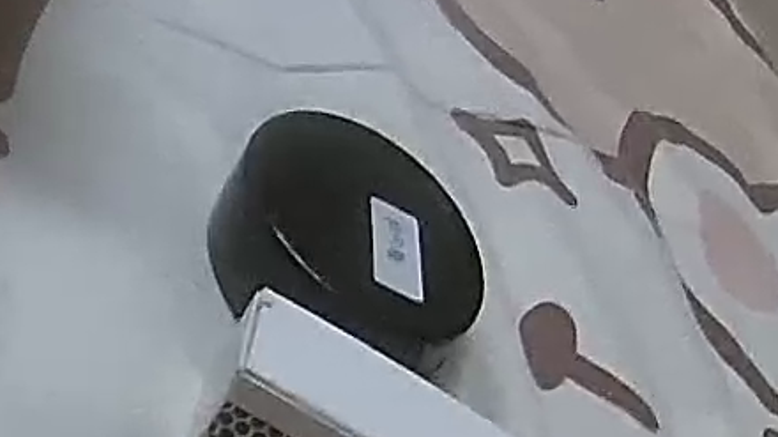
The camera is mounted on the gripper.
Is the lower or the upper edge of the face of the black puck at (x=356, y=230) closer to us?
The lower edge
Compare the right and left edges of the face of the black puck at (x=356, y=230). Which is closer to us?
The left edge
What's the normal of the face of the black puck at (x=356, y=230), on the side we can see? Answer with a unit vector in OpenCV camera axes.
[0.50, -0.66, -0.57]
